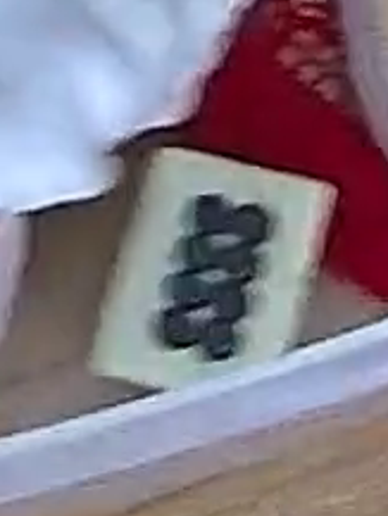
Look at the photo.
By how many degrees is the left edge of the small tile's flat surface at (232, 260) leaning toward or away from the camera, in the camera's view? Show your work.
Normal (right, down, forward): (-0.06, -0.17, -0.98)
Result: Away from the camera by 2°.

